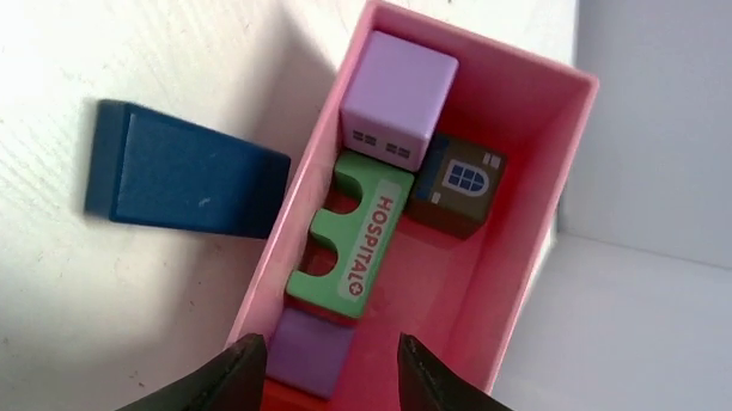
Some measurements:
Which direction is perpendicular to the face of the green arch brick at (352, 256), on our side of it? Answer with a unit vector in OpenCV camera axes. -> x=0.09, y=-0.30, z=-0.95
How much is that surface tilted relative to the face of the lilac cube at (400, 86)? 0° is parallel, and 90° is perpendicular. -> 3°
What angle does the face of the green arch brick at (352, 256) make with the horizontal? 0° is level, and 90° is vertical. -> 57°
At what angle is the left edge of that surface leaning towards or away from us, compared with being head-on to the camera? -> 4° towards us
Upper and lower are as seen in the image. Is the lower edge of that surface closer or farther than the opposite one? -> closer
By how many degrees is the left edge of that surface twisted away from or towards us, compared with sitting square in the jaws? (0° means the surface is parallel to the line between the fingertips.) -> 3° towards us
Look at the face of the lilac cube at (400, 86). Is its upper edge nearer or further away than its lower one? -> further away
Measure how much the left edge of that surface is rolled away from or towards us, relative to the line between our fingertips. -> 0°
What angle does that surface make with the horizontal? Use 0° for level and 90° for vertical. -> 59°
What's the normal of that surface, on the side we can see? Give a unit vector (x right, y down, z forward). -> x=0.04, y=-0.28, z=-0.96
